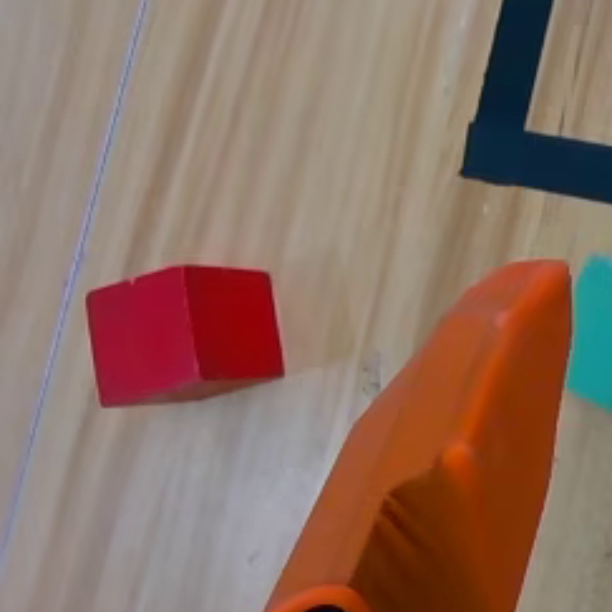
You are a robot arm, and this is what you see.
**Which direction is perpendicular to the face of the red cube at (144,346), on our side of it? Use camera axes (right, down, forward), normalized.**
x=-0.62, y=-0.02, z=-0.79

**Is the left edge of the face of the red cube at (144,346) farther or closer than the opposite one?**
Farther

